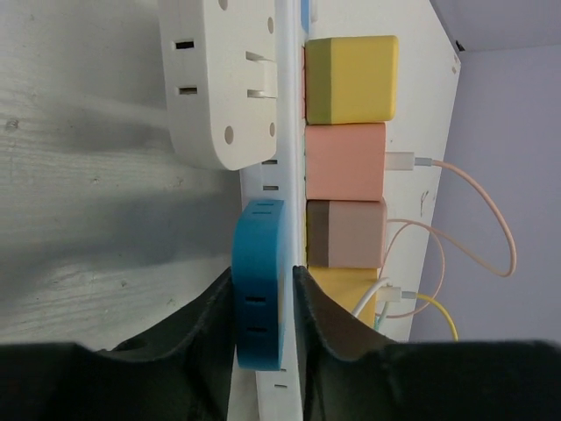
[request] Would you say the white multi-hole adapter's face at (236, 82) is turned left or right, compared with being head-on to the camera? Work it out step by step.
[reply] Normal (right, down, forward): (0.92, 0.10, -0.39)
Result: Right
